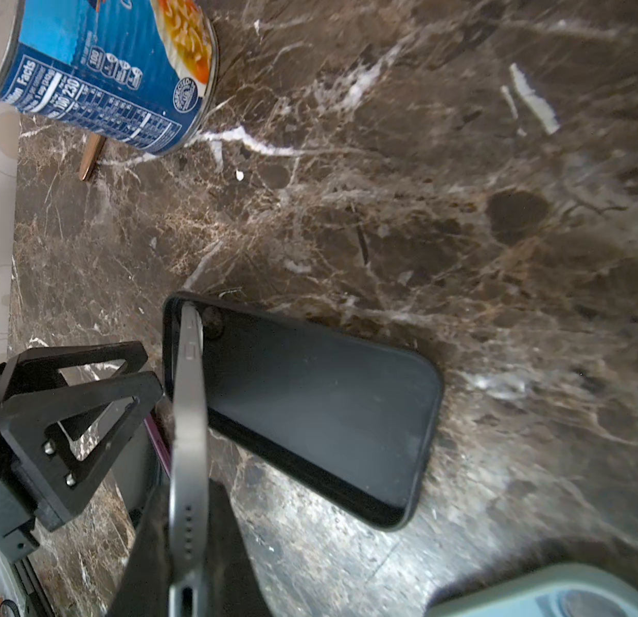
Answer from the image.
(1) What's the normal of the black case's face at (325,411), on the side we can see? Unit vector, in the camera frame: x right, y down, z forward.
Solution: (-0.41, 0.03, -0.91)
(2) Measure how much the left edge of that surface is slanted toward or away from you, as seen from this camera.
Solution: away by 25 deg
